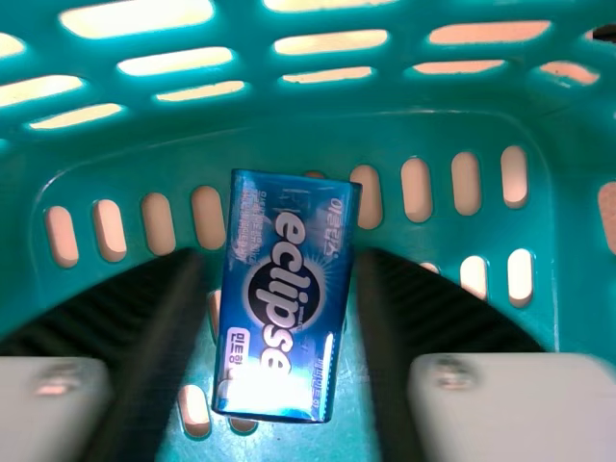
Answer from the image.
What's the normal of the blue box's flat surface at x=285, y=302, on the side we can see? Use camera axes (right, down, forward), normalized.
x=0.01, y=0.10, z=-1.00
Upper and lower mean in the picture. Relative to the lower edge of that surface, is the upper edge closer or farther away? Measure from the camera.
Closer.
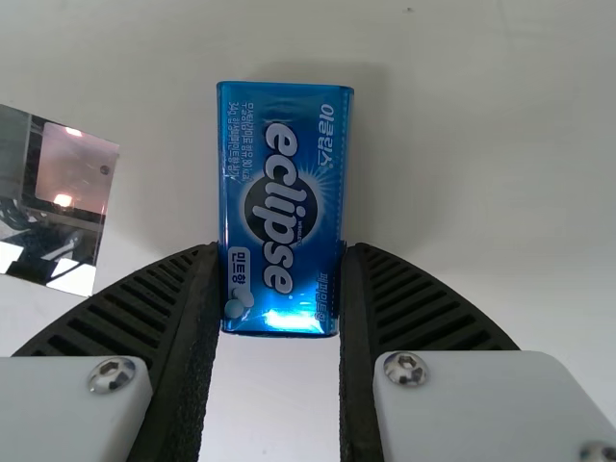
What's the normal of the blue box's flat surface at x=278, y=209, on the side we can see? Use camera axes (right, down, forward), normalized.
x=0.01, y=0.22, z=-0.98
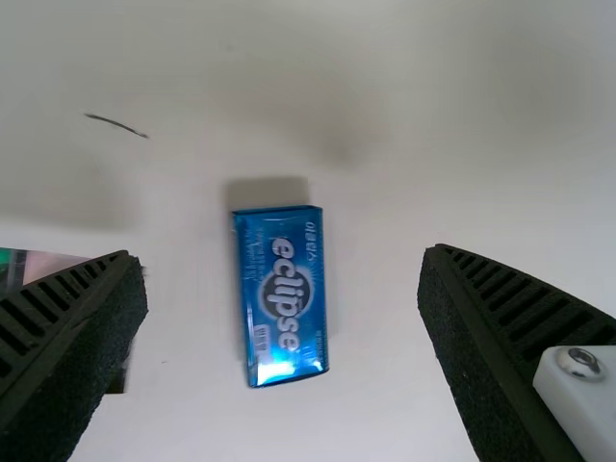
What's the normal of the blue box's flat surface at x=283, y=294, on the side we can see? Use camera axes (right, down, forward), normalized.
x=0.31, y=0.14, z=-0.94
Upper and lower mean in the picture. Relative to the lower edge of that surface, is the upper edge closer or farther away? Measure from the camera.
Closer.
